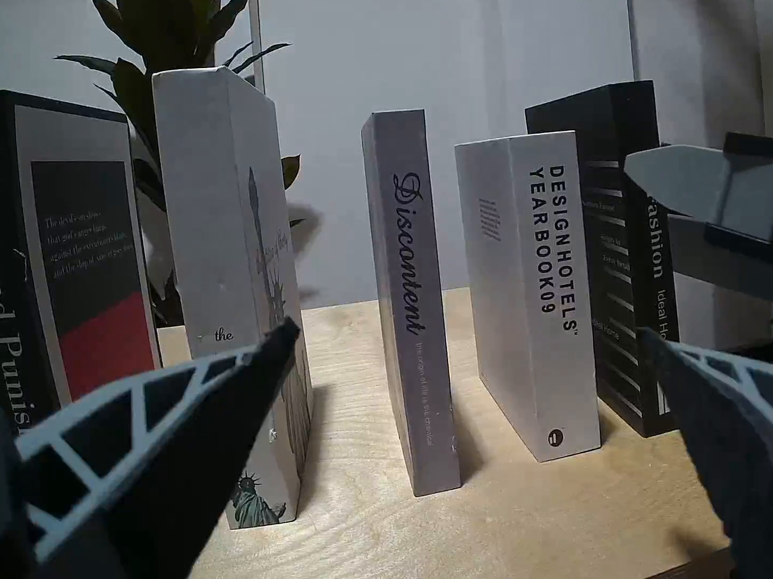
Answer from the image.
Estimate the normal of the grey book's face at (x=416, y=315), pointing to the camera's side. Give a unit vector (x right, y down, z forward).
x=0.04, y=0.24, z=-0.97
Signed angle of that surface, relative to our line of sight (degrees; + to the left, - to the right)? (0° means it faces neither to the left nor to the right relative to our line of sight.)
-6
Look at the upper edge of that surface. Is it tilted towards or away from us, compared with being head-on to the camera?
Towards
